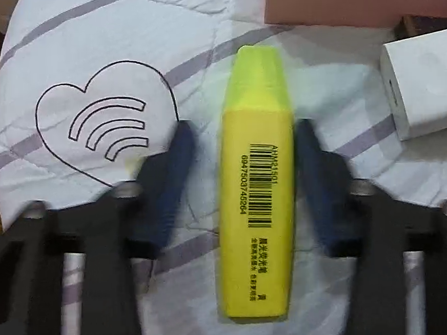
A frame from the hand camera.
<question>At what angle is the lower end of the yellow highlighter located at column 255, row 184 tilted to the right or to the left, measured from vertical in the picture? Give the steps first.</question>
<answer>Ends: lower column 256, row 321; upper column 253, row 45
Result: 0°</answer>
